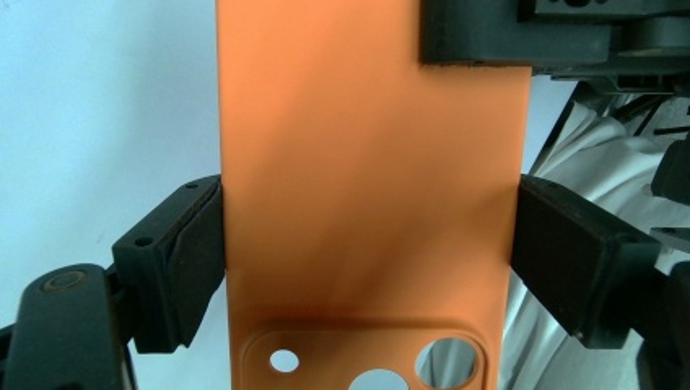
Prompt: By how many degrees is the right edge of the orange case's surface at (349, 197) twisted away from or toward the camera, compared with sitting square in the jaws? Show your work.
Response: Normal (right, down, forward): (0.02, 0.16, -0.99)
Line between the fingertips: (1.00, 0.00, 0.00)
Result: 1 deg away

